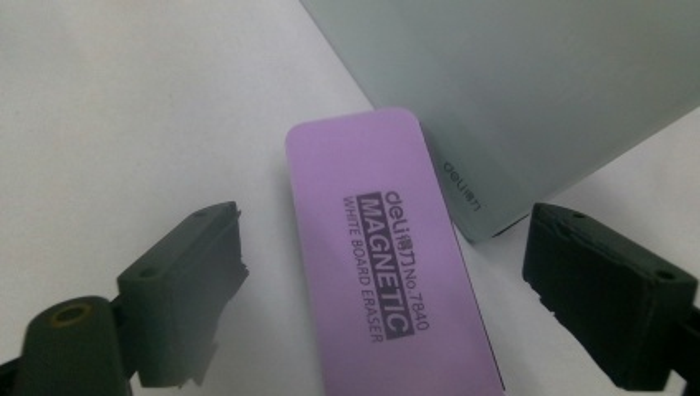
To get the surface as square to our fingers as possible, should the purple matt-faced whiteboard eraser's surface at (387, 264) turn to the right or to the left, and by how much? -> 0 deg.
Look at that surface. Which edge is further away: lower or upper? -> Upper.
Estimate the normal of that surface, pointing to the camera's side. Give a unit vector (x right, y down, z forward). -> x=0.01, y=-0.36, z=-0.93
